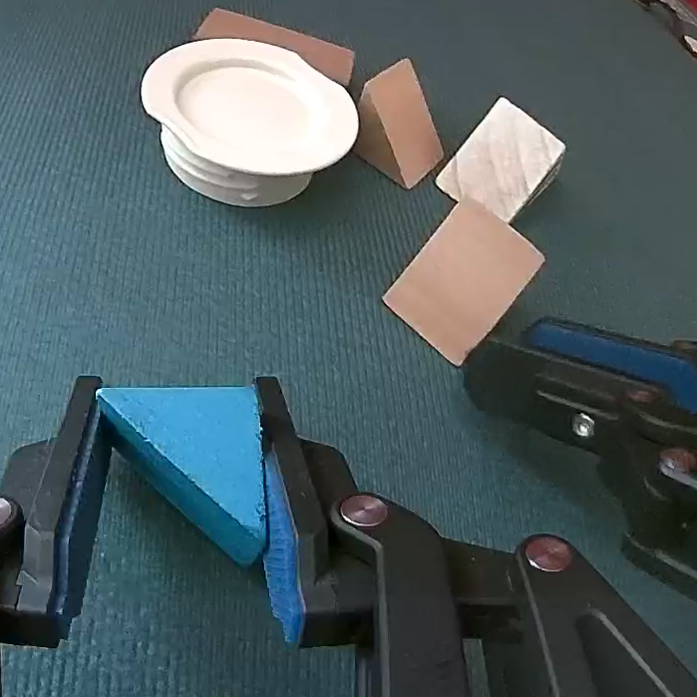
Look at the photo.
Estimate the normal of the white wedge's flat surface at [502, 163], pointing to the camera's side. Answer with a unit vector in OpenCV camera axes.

[-0.23, 0.02, -0.97]

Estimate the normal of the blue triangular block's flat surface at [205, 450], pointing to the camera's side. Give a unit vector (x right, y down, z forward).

[0.25, -0.50, -0.83]

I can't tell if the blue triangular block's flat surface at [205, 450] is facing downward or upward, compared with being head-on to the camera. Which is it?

Upward

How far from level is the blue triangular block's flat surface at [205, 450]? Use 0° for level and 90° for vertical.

4 deg

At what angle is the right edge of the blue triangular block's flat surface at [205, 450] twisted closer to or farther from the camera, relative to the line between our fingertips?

Farther from the camera by 2 deg

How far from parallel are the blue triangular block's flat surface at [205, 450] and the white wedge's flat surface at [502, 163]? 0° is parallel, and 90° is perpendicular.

43 deg

